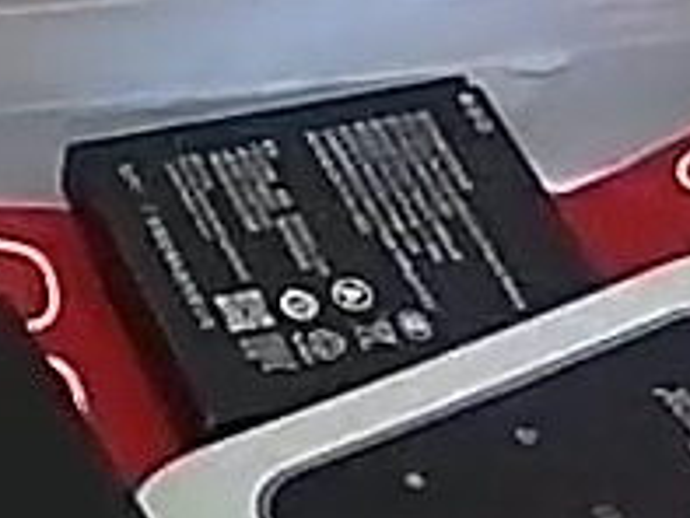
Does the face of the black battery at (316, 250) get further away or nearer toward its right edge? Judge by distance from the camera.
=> Further away
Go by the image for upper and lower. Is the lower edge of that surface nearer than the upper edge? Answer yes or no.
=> Yes
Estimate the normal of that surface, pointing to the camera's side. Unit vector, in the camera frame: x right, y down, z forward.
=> [0.20, -0.69, -0.69]
